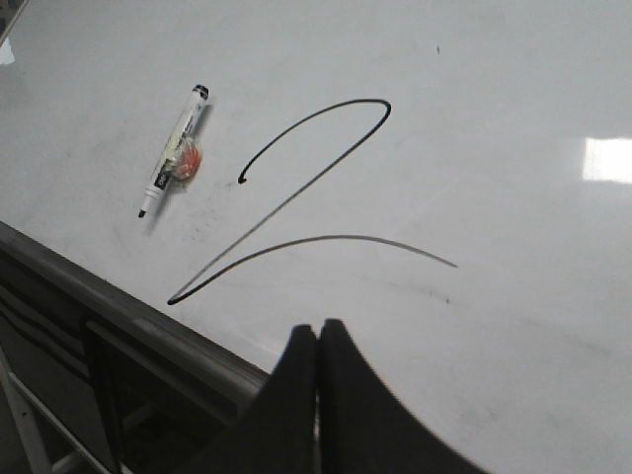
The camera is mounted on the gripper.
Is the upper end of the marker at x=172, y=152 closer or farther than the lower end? farther
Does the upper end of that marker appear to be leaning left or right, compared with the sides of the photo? right
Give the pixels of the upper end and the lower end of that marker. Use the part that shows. x=203, y=86 and x=140, y=217
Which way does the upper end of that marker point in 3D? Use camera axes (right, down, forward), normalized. [0.37, -0.92, 0.17]
